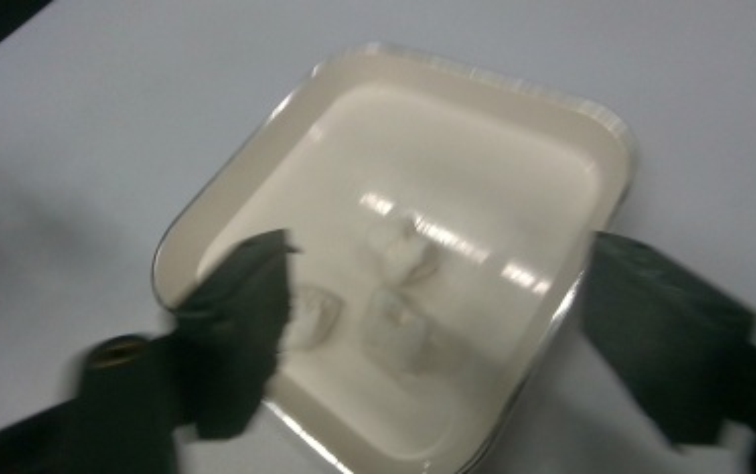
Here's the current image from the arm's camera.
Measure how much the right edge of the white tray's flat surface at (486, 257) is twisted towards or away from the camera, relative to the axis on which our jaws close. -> 14° towards the camera.
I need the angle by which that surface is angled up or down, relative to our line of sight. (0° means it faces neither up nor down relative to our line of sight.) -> 25° up.
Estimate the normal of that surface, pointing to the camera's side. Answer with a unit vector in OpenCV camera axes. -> [-0.27, -0.47, -0.84]
